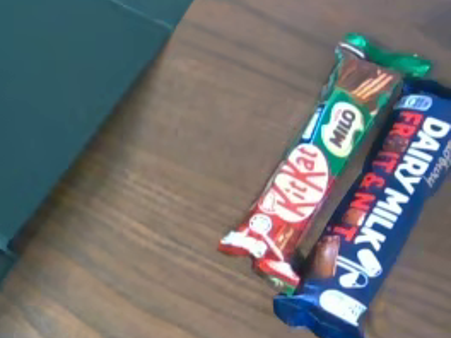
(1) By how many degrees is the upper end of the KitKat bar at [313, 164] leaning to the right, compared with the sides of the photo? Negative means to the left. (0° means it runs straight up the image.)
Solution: 33
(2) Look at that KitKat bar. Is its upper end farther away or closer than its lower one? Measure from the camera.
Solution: farther away
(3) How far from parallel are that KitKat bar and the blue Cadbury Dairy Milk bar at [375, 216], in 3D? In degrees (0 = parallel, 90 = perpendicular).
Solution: 4 degrees
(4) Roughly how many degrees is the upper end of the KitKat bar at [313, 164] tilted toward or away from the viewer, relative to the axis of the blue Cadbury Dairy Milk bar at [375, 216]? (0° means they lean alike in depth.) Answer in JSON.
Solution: {"direction": "none", "degrees": 0}
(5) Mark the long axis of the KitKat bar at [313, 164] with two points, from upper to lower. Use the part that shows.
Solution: [392, 44] and [243, 270]
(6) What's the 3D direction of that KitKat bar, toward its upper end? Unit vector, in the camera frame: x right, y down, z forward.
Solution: x=0.48, y=-0.83, z=0.28
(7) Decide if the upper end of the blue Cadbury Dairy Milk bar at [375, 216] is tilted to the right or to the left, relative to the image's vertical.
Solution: right
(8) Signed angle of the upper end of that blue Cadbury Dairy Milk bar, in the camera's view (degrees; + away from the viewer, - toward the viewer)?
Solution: 18
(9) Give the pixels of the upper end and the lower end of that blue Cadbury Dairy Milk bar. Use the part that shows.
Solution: [446, 84] and [312, 337]
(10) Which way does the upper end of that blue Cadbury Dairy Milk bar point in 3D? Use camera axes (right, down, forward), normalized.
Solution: x=0.41, y=-0.87, z=0.28
